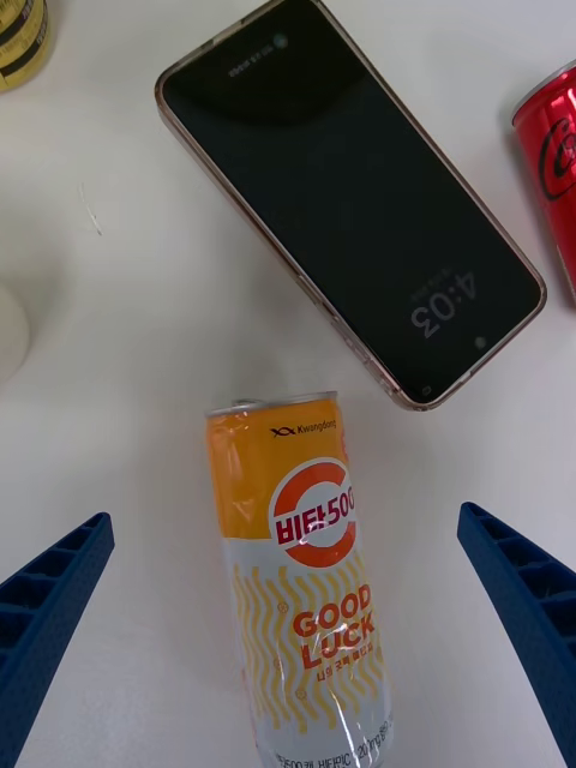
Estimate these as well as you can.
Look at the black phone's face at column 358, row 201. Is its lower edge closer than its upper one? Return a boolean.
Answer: True
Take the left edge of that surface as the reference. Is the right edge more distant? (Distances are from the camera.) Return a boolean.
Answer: True
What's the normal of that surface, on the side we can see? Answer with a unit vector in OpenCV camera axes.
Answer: [0.14, -0.08, -0.99]
